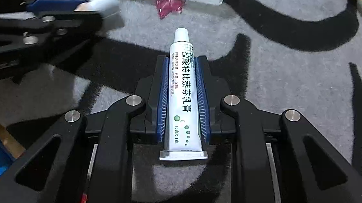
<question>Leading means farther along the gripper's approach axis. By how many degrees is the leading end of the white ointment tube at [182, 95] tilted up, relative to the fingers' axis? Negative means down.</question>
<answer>21</answer>
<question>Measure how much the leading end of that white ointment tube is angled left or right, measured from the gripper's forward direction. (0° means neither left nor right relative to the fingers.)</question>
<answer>2° left</answer>
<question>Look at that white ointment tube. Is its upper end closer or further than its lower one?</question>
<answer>Further</answer>
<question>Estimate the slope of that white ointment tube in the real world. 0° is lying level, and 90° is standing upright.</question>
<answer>11°</answer>
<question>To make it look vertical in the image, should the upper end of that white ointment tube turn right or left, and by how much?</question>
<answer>Turn it 3° right</answer>
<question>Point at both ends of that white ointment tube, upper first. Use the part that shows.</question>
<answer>[178, 28] and [185, 160]</answer>
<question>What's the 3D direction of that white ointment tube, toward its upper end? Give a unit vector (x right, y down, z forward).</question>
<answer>[-0.04, -0.87, 0.48]</answer>
